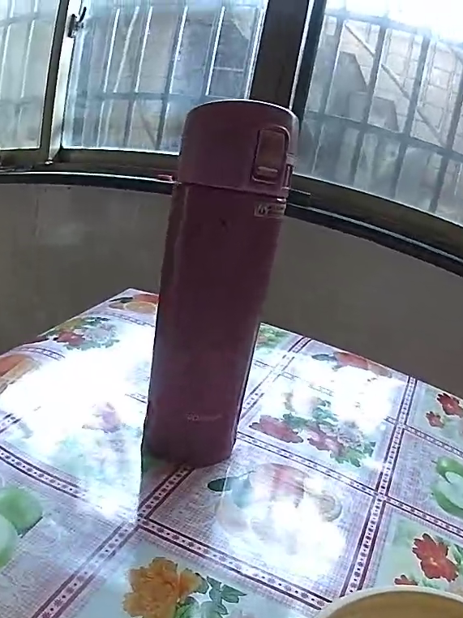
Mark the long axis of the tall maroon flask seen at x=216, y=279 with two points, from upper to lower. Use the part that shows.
x=246, y=99 and x=187, y=464
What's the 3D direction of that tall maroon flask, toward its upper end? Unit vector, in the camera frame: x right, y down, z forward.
x=0.17, y=-0.93, z=-0.31
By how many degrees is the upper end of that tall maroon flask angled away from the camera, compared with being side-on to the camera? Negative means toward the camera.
-18
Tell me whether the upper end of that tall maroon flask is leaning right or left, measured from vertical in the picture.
right
